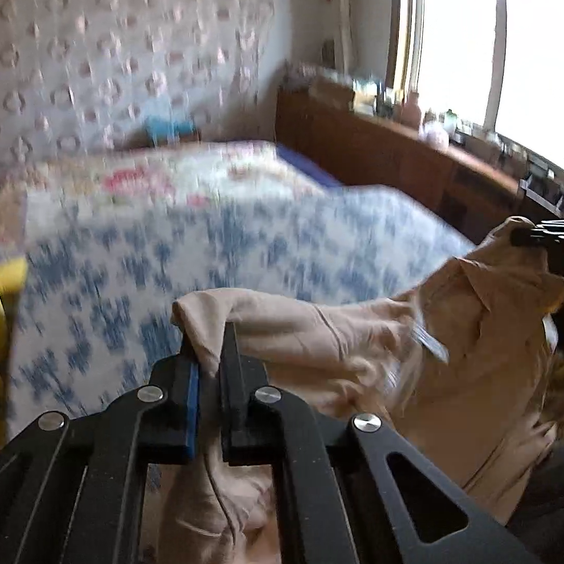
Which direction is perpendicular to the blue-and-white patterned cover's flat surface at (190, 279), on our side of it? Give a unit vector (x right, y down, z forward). x=0.17, y=-0.76, z=-0.63
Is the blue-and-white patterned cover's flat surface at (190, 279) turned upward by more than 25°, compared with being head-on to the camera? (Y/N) Y
